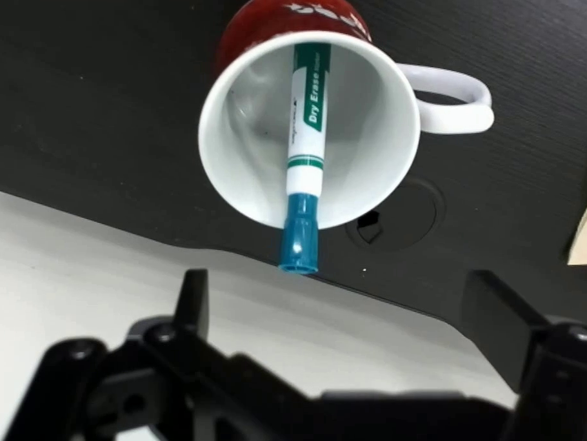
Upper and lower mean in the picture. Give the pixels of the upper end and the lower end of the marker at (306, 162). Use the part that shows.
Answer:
(315, 43) and (297, 273)
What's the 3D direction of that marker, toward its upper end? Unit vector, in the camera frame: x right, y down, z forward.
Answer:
[0.08, -0.96, 0.28]
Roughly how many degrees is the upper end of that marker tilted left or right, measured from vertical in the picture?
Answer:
4 deg right
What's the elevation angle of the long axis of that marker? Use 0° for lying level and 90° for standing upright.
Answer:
51 deg
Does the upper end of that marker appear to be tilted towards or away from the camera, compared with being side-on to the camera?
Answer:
away
